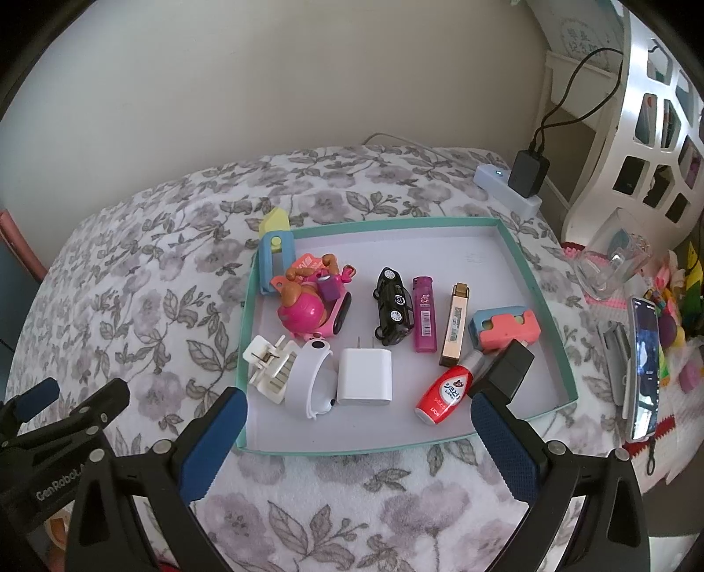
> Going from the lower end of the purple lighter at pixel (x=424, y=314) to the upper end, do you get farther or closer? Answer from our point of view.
farther
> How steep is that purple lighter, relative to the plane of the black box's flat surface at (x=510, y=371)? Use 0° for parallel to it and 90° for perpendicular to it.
4 deg
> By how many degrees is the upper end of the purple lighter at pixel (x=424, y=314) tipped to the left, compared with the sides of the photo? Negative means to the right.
5
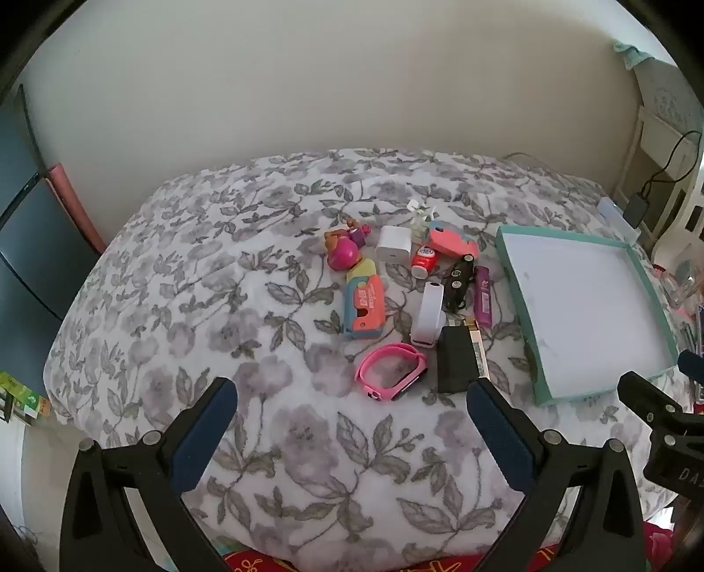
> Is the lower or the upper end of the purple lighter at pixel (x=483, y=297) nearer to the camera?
lower
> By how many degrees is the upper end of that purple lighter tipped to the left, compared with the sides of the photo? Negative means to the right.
1
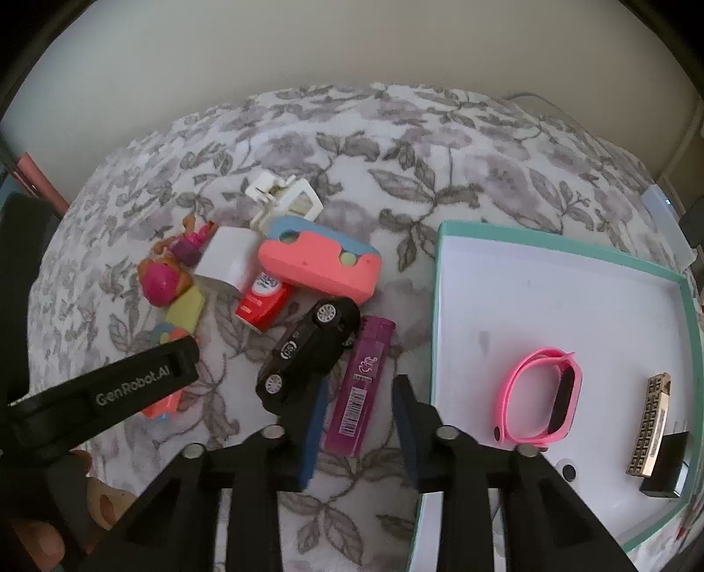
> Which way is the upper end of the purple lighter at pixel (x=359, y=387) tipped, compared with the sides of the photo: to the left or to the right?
right
